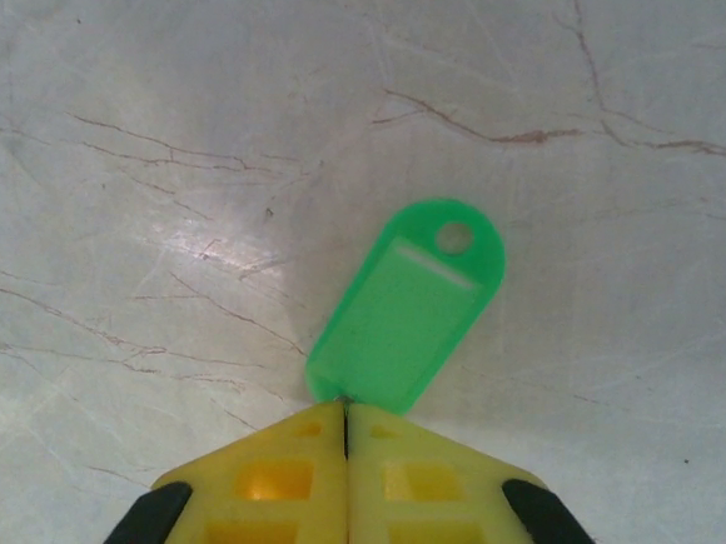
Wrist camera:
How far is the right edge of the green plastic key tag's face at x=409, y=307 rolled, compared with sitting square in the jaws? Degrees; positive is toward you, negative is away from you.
7
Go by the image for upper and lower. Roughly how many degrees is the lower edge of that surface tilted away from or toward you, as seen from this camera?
Away from me by 27 degrees.
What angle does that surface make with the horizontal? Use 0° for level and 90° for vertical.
2 degrees.
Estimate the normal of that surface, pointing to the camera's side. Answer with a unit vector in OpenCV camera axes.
[-0.08, 0.39, -0.92]
